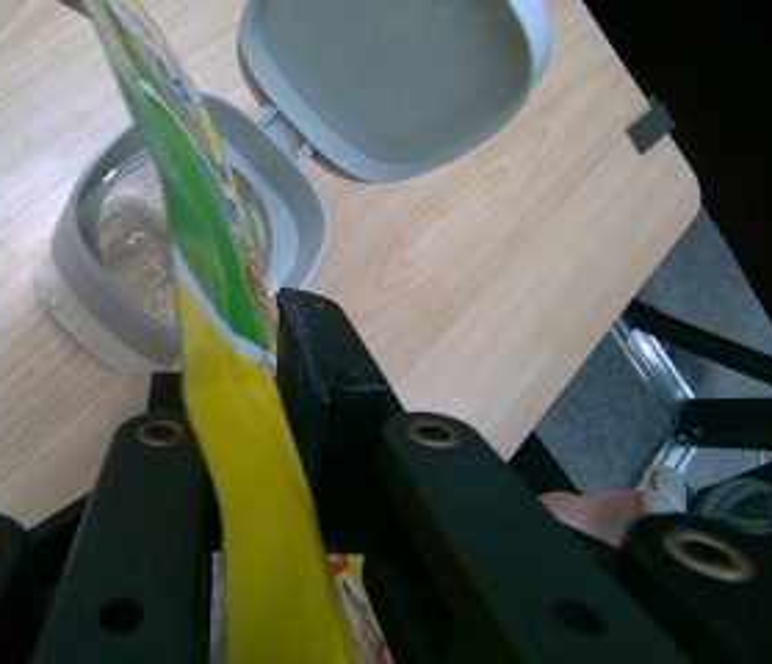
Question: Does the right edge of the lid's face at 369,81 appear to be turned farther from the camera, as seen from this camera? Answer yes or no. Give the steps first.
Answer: Normal (right, down, forward): x=-0.44, y=0.68, z=-0.58
Result: No.

